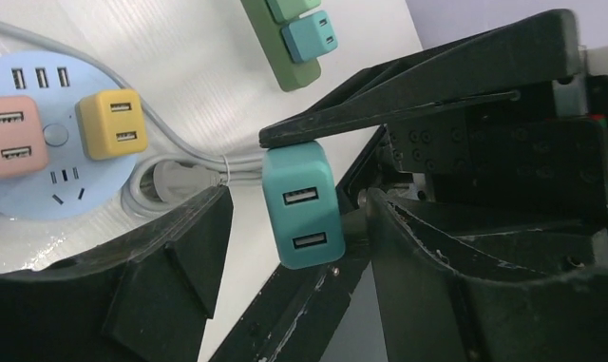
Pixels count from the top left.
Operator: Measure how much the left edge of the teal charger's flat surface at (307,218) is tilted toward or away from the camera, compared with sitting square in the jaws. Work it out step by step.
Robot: Normal (right, down, forward): x=0.07, y=0.31, z=-0.95
Line between the fingertips: x=1.00, y=0.01, z=-0.02
Result: 5 degrees toward
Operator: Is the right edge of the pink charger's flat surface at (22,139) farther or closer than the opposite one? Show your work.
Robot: Normal (right, down, forward): x=0.71, y=0.01, z=-0.70
Result: farther
